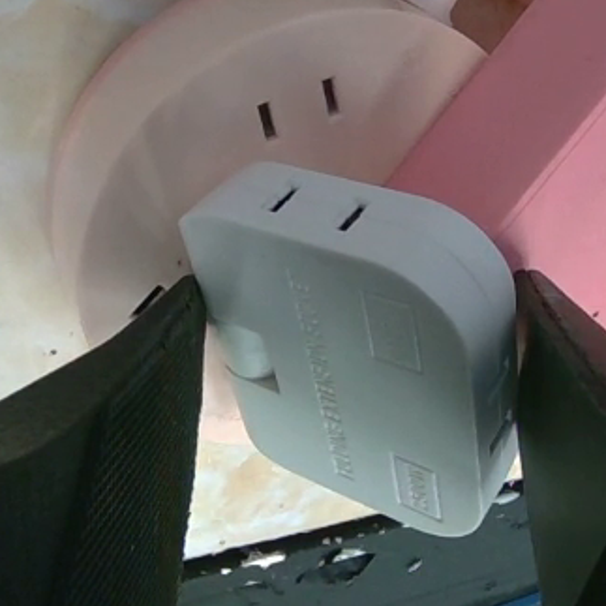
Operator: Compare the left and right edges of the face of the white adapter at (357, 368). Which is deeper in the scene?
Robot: left
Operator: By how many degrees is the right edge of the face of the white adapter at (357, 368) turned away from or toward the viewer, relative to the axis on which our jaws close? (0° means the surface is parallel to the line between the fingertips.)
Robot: toward by 27 deg
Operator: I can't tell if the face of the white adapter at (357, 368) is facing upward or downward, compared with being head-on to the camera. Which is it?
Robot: down
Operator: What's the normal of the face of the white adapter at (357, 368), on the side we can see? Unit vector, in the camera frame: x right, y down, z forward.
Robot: (-0.51, 0.61, -0.61)
